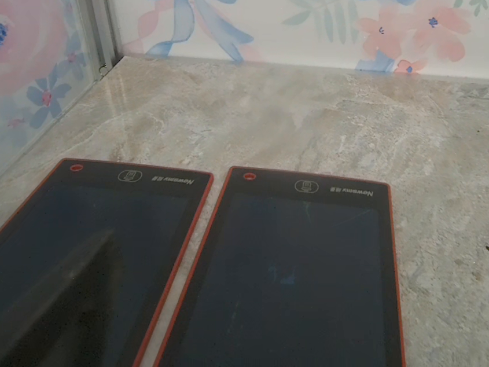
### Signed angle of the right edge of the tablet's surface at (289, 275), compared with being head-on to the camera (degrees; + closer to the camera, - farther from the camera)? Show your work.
Normal (right, down, forward): [-0.08, -0.70, -0.71]
Result: 1

